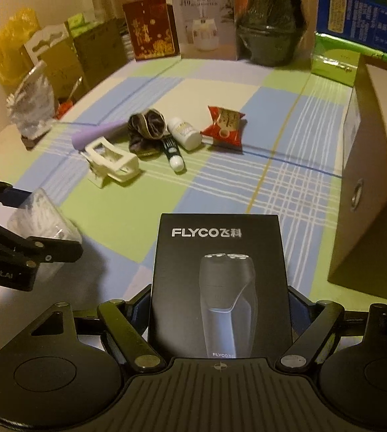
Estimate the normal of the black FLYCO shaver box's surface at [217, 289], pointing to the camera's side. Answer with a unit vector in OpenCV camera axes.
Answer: [-0.08, -0.57, -0.82]
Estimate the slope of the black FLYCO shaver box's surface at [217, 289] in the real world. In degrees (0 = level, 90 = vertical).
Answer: 5 degrees
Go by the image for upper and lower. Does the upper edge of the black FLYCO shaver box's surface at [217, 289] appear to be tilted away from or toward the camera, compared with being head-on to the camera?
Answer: Away
